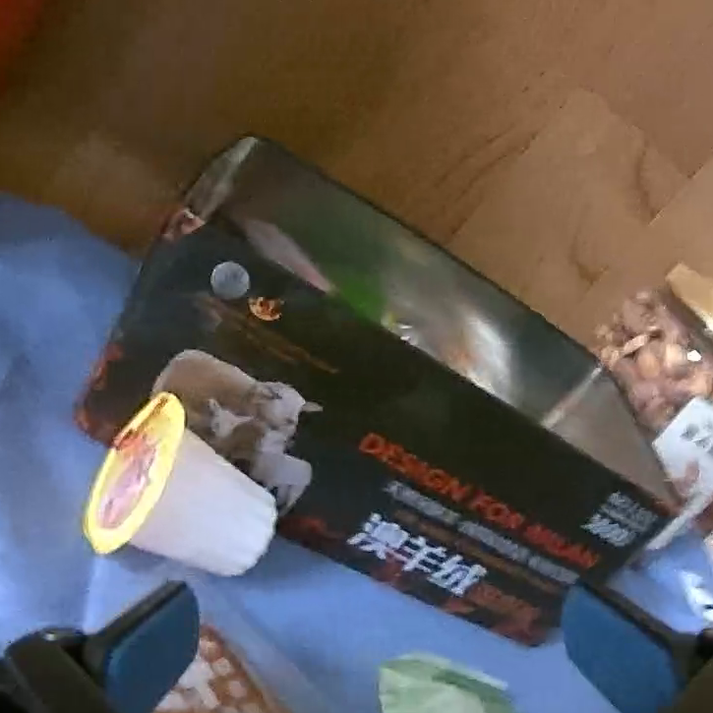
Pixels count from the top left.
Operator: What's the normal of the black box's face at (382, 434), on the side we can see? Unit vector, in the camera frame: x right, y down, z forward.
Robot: (0.00, 0.45, -0.90)
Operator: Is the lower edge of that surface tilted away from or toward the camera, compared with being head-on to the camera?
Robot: Away
